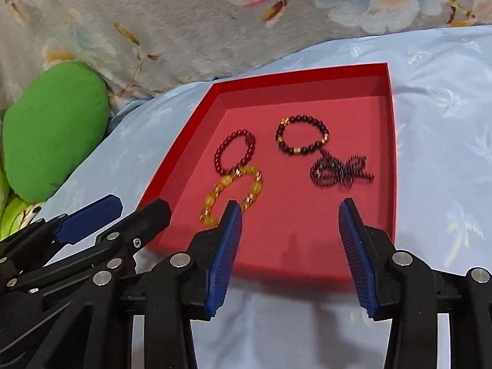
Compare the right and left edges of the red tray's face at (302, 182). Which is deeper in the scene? Left.
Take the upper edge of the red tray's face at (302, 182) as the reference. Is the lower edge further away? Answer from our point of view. No.
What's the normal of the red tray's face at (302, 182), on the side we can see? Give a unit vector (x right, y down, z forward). [-0.40, -0.58, -0.72]
